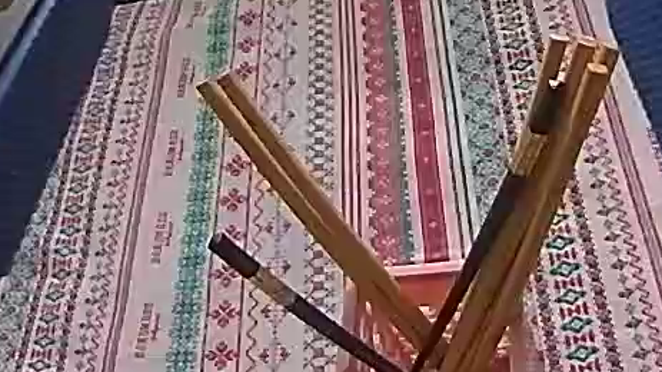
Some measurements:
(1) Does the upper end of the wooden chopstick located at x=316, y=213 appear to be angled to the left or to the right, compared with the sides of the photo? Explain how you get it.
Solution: Ends: upper x=210, y=76; lower x=428, y=342
Result: left
